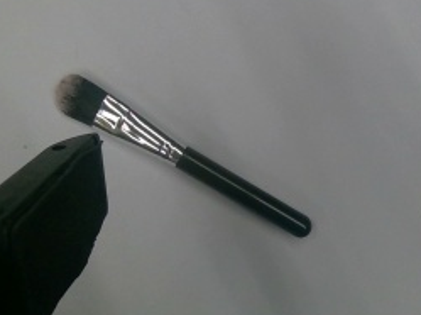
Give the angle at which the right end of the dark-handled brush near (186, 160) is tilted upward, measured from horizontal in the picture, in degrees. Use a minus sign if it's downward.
-30
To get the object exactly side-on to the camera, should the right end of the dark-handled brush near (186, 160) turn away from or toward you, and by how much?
turn it away from me by 5 degrees
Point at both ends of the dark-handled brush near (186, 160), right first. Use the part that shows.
(310, 229) and (57, 86)
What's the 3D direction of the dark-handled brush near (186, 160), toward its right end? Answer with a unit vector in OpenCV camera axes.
x=0.87, y=0.49, z=-0.03
